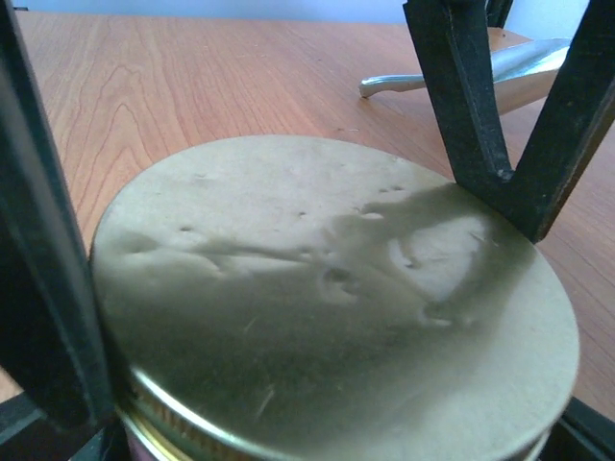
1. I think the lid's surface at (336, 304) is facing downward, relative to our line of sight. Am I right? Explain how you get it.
Normal (right, down, forward): (0.17, -0.75, -0.64)
Result: no
